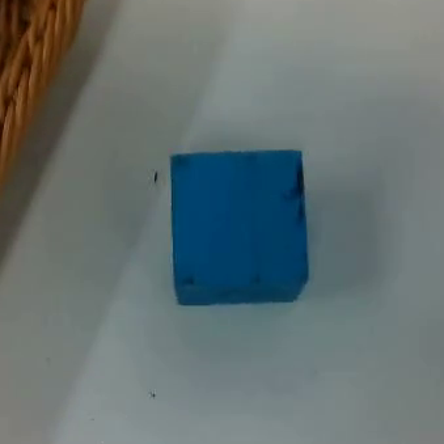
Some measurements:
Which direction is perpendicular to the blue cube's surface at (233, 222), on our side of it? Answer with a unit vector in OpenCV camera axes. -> x=0.00, y=-0.30, z=-0.96
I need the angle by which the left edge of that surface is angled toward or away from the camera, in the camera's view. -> 1° toward the camera.
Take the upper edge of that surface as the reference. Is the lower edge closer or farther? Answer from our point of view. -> Closer.
